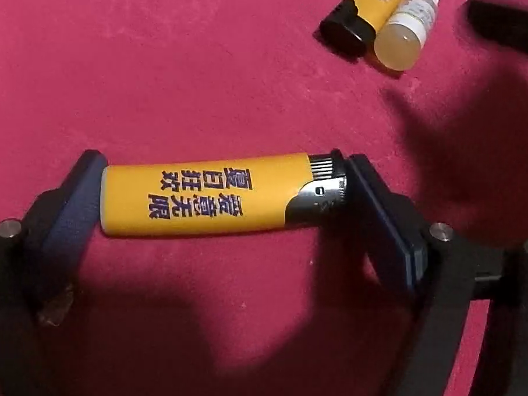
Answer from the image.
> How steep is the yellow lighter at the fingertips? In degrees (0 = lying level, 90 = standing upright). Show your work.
Ends: right (346, 178); left (99, 206)
Axis, left to right (right, down, forward): [0.98, -0.14, 0.15]
Up: [0.12, -0.26, -0.96]
Result: 1°
